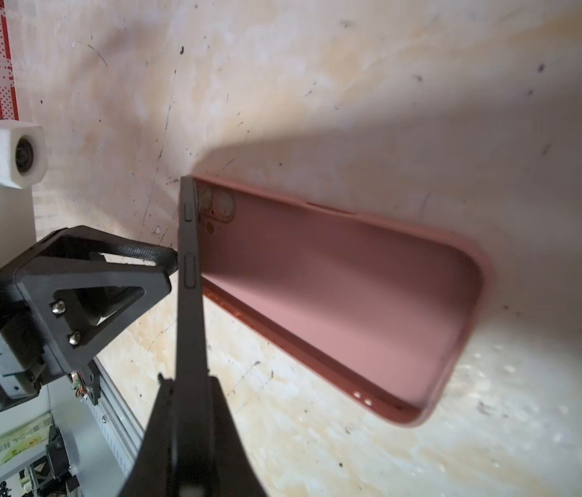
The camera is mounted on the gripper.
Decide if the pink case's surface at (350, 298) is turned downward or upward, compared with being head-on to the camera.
Downward.
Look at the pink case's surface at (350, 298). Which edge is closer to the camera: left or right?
The right edge.
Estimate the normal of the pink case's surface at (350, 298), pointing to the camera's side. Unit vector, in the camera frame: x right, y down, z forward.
[-0.49, 0.20, -0.85]
